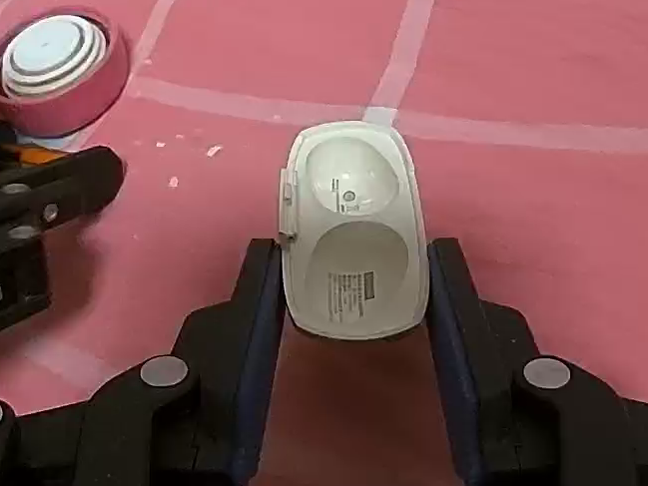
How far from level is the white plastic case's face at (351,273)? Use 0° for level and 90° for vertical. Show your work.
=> Normal (right, down, forward): (-0.05, -0.38, -0.92)
Up: (-0.20, -0.54, -0.82)
Result: 13°
